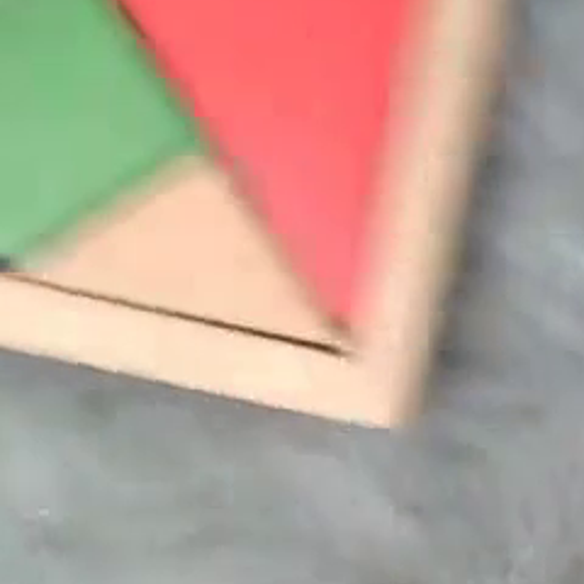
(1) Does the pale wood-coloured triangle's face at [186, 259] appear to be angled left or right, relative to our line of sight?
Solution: left
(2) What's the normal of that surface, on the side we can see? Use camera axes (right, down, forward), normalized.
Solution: [-0.40, 0.01, -0.92]
